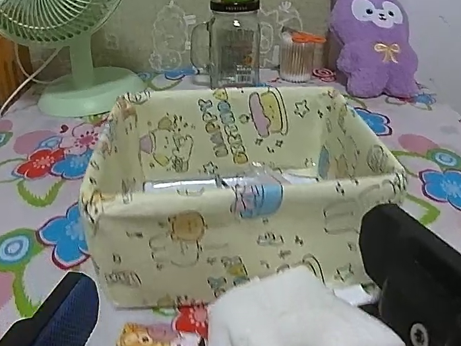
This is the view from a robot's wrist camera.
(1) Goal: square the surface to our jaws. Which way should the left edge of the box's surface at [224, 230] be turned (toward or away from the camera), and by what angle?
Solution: turn it away from the camera by 12 deg
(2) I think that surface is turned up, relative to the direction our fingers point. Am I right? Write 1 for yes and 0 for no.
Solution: 0
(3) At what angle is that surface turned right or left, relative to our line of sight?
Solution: right by 10 deg
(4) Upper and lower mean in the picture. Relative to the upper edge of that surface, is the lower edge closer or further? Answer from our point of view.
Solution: further
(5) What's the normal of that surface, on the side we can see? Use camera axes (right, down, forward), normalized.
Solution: (0.14, 0.55, -0.82)
